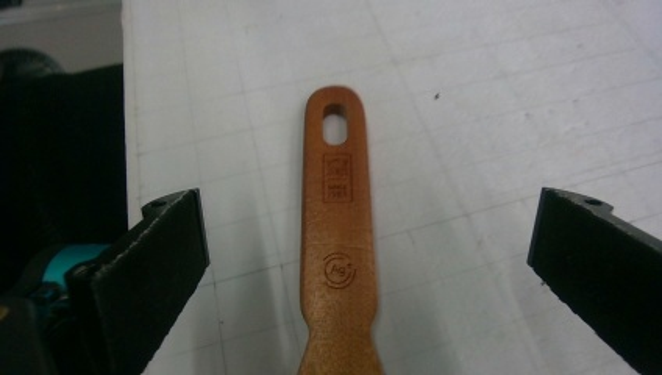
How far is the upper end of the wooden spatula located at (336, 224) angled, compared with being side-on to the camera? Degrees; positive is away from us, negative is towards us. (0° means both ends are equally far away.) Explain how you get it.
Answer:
Ends: upper (337, 86); lower (336, 374)
Axis, lower to upper (right, down, forward): [0.01, -0.89, 0.45]
Result: 24
